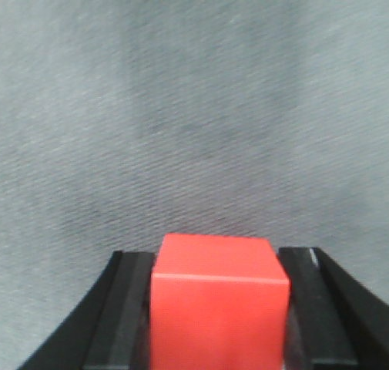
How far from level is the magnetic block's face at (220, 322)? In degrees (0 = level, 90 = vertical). 4°.
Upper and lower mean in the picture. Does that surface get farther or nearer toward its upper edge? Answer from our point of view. Nearer.
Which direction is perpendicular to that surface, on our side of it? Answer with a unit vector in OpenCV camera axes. x=-0.04, y=0.21, z=-0.98
